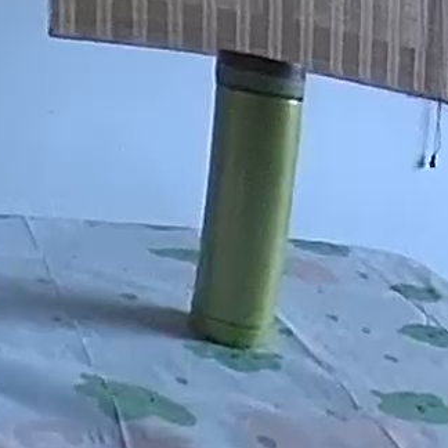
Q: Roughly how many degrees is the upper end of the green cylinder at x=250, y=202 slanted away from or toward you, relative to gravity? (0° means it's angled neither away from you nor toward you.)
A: 1 degree away from me
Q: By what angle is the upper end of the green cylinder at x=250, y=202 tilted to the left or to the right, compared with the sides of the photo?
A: 7 degrees to the right
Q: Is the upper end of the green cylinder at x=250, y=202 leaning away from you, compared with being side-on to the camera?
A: no
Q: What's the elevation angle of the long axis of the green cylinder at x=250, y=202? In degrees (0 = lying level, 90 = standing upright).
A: 89 degrees
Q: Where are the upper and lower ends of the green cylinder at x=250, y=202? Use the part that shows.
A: x=263, y=58 and x=226, y=345
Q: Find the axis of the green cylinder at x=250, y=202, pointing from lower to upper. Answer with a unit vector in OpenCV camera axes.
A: x=0.17, y=-0.97, z=-0.20
